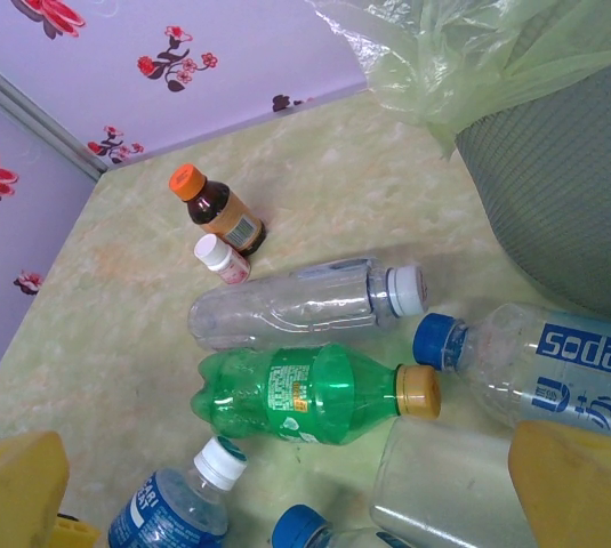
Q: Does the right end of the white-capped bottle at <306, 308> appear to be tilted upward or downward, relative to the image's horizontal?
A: Upward
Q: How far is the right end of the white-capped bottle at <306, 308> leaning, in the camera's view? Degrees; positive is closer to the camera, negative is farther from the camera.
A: 28
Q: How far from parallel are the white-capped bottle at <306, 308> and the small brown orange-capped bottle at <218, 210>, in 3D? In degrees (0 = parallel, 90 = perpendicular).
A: 78 degrees
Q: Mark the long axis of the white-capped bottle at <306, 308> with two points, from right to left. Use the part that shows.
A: <426, 288> and <189, 326>
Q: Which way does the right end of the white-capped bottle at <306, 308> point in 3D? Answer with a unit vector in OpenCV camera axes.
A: [0.89, -0.18, -0.43]
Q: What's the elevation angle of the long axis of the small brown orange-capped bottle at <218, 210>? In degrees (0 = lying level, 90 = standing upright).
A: 79 degrees
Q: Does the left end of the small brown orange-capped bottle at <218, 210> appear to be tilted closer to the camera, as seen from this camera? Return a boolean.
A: True
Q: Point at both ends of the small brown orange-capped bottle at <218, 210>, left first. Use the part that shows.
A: <174, 173> and <260, 245>
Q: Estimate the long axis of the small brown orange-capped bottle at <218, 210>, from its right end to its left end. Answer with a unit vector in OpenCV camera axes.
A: [-0.61, -0.53, -0.59]
